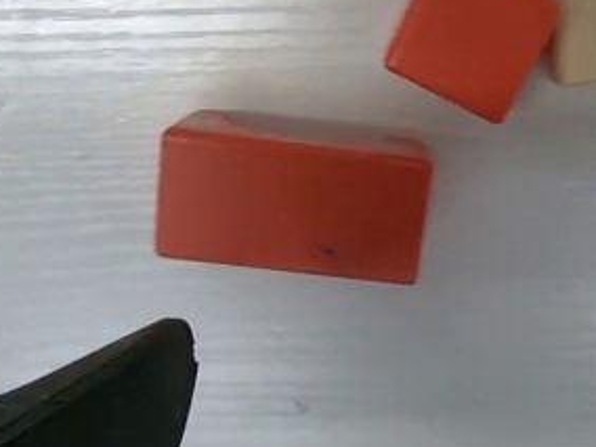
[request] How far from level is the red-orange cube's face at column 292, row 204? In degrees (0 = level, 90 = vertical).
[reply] 3 degrees
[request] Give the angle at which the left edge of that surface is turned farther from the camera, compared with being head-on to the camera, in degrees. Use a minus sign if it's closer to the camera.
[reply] 4
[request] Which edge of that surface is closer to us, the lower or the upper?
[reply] upper
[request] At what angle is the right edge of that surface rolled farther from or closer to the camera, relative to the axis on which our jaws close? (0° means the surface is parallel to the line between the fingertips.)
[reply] 7 degrees farther
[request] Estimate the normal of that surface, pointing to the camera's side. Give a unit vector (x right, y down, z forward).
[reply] x=-0.07, y=0.30, z=-0.95
